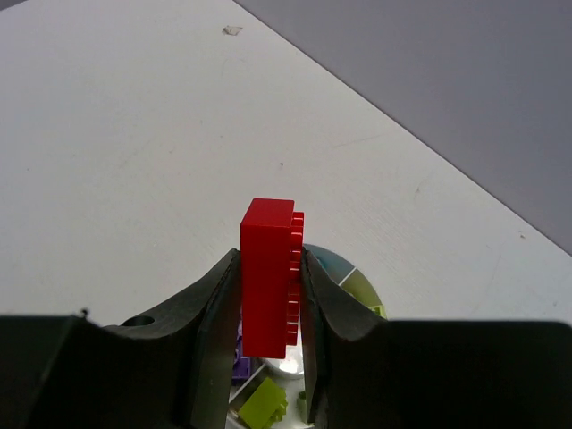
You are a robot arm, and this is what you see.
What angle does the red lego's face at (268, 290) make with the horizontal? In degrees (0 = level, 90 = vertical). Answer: 46 degrees
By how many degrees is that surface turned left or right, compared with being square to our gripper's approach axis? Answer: Right by 3 degrees
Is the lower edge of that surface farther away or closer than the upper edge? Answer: Farther away
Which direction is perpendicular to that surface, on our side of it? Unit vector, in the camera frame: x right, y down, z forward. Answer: [0.03, 0.33, -0.94]
